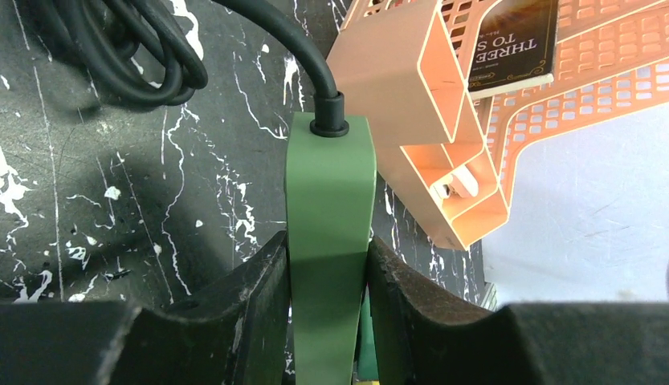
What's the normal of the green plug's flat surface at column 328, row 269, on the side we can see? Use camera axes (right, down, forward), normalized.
[0.00, 0.53, -0.85]
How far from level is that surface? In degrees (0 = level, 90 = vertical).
59 degrees
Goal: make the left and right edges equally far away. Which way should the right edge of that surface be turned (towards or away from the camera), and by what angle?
turn it 1 degree away from the camera
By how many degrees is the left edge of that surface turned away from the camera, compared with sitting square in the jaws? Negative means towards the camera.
0
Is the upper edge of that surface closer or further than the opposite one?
closer
